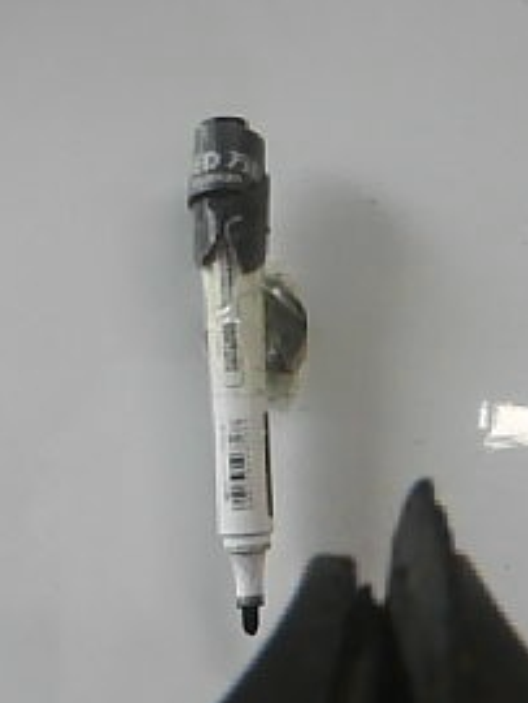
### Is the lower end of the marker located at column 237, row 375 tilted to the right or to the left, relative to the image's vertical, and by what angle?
To the right by 3°

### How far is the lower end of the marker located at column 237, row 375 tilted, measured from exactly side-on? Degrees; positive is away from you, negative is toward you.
-2

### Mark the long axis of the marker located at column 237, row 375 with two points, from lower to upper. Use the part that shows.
column 251, row 633 and column 223, row 118

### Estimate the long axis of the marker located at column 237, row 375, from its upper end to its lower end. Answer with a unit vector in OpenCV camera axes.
[0.05, 1.00, -0.05]

